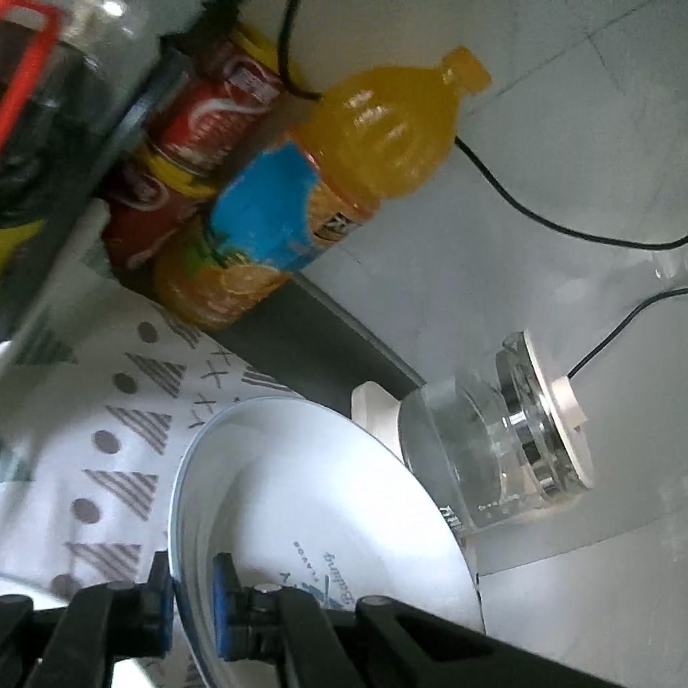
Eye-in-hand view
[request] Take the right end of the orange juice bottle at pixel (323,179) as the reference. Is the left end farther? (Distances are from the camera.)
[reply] Yes.
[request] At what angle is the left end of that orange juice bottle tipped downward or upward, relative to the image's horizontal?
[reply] 39 degrees down.
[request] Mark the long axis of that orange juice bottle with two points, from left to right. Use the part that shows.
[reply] (171,312) and (479,61)
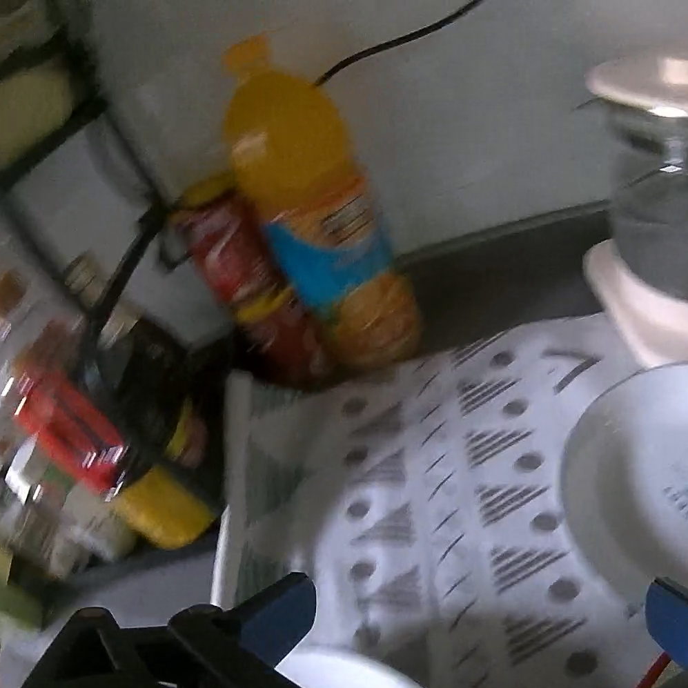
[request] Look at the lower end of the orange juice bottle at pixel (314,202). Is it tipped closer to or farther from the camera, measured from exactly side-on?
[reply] Farther.
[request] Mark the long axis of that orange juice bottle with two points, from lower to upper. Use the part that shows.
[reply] (392,365) and (242,41)
